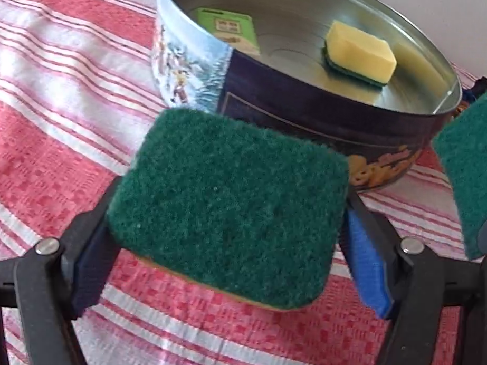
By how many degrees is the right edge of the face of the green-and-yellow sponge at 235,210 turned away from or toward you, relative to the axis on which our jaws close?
3 deg away

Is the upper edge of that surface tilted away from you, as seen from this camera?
yes

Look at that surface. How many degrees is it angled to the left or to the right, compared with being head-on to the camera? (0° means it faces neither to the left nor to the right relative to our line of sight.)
4 deg right

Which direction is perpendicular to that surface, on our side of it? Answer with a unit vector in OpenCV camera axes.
x=0.09, y=-0.36, z=-0.93

